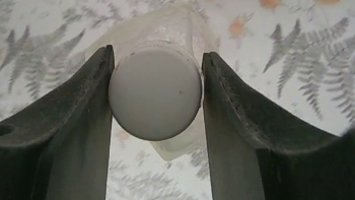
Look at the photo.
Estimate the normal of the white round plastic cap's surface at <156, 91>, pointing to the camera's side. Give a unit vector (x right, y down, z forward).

x=0.13, y=0.09, z=-0.99

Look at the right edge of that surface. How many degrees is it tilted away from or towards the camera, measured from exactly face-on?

away from the camera by 5 deg

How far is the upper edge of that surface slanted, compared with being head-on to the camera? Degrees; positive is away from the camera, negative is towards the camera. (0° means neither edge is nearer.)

-4

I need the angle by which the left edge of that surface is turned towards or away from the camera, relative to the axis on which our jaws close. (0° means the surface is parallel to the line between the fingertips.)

towards the camera by 6 deg

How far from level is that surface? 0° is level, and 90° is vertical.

17 deg

